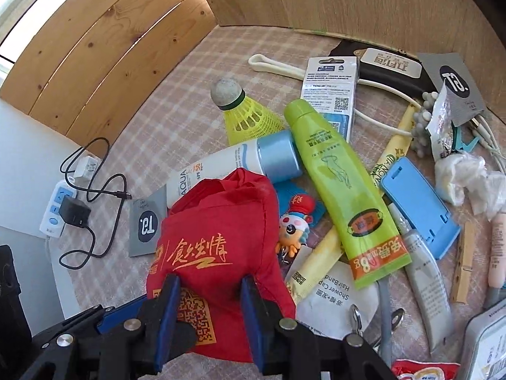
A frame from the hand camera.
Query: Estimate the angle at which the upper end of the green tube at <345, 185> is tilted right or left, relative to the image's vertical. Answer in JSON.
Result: {"direction": "left", "degrees": 27}
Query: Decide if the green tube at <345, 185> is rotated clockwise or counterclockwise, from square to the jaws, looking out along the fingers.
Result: Counterclockwise
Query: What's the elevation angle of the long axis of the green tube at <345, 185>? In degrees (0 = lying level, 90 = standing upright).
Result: 7°
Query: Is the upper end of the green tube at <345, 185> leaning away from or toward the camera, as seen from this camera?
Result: Away
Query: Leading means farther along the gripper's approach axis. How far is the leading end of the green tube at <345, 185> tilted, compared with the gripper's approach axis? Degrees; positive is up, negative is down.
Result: 55
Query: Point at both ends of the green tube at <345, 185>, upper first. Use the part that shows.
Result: <292, 101> and <383, 278>
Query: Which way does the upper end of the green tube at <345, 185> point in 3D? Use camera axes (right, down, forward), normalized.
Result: x=-0.35, y=-0.85, z=0.39
